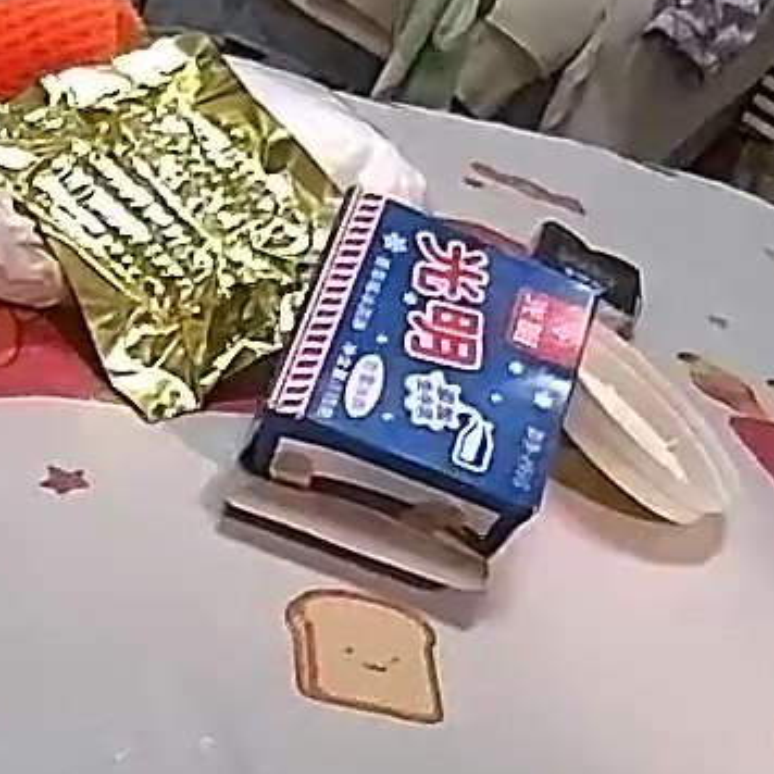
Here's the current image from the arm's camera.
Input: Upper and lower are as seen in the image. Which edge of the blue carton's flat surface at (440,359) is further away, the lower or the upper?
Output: the upper edge
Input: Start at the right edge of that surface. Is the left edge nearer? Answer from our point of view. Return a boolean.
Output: true
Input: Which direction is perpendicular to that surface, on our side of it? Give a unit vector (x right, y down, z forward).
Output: (0.24, -0.48, -0.85)
